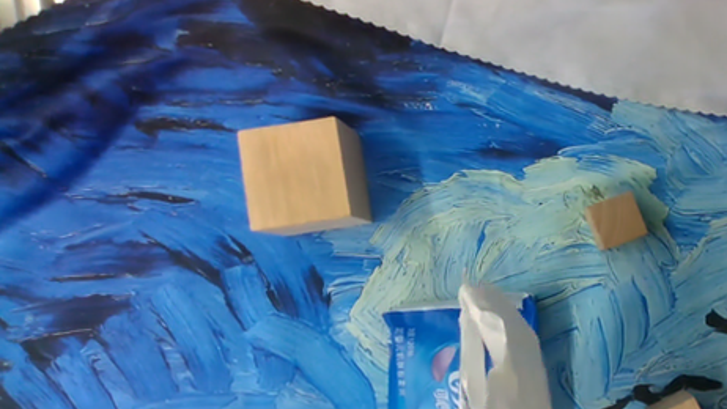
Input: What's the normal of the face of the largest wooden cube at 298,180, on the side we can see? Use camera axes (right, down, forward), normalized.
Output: x=-0.21, y=-0.09, z=-0.97
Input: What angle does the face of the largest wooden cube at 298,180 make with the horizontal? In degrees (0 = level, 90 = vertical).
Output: 0°
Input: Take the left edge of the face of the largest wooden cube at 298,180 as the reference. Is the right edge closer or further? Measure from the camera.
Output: Closer
